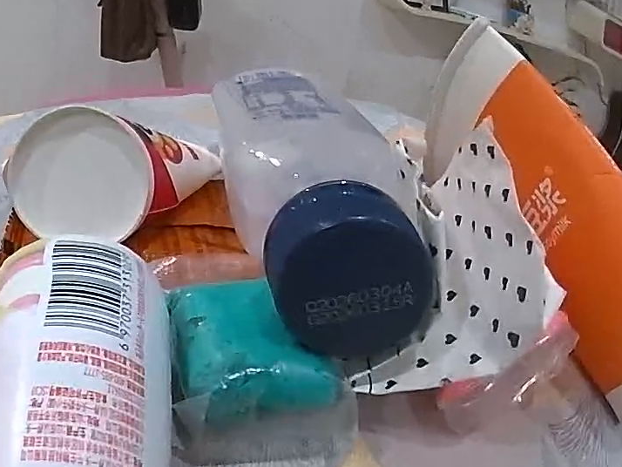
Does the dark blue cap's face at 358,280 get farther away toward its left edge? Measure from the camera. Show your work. Normal (right, down, forward): [0.22, 0.40, -0.89]
Result: No
